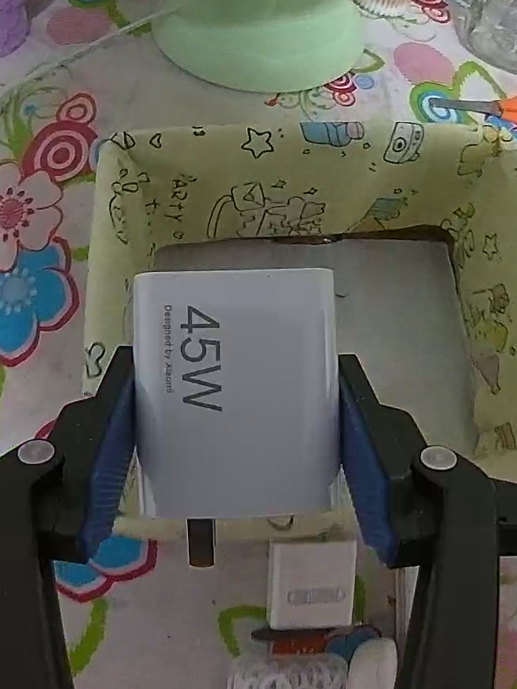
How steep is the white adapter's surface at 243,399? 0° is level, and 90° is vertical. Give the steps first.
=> Normal (right, down, forward): (0.03, -0.04, -1.00)
Up: (0.10, -0.25, -0.96)
Result: 13°
